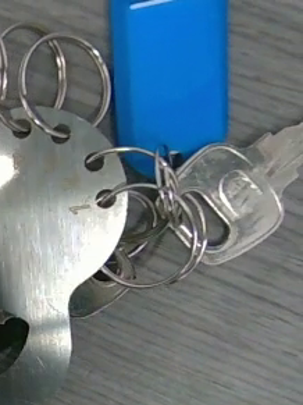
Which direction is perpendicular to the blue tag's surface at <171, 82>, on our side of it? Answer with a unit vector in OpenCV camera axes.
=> (0.24, 0.03, -0.97)
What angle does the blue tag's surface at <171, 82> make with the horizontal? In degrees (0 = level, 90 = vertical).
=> 3 degrees.
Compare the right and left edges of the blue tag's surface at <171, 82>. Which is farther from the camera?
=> Right.
